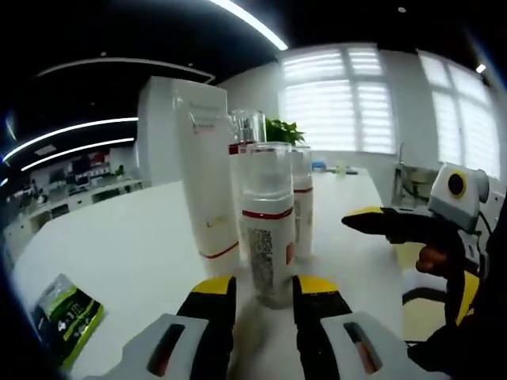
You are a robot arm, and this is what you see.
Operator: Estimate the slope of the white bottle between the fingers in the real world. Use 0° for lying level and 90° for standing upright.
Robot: 88°.
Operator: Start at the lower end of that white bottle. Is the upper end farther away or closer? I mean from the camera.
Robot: Closer.
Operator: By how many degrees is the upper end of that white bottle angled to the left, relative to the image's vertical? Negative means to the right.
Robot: 2
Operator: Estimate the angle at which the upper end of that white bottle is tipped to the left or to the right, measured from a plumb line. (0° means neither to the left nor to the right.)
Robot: 1° right.
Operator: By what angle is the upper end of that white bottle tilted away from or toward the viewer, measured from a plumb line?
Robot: 1° away.
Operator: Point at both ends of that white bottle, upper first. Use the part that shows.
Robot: (266, 142) and (271, 307)
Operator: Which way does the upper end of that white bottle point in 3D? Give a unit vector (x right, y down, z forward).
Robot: (-0.05, -0.98, -0.19)
